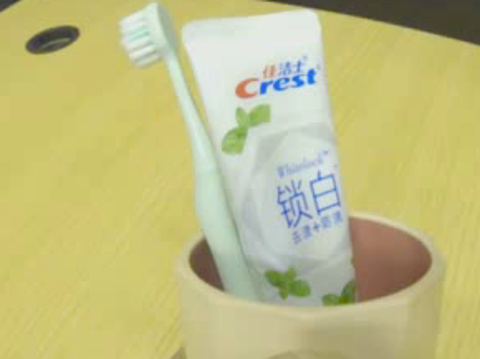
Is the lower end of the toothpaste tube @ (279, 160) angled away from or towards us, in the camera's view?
away
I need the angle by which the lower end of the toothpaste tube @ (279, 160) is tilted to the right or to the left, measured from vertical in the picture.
right by 13°
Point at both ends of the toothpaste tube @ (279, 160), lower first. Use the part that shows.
(313, 310) and (246, 10)
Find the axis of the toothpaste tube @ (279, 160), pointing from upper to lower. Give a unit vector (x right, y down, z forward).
[0.22, 0.93, 0.30]
